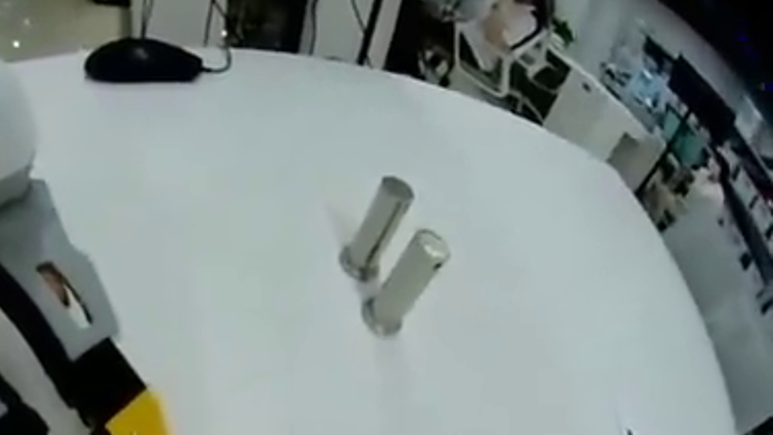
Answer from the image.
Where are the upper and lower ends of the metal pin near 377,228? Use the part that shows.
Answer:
402,180 and 351,276
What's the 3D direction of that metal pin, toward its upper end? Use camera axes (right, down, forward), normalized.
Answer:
(0.42, -0.72, -0.55)
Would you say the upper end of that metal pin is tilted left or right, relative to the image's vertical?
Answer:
Right.
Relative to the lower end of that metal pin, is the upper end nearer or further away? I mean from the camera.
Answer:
Nearer.
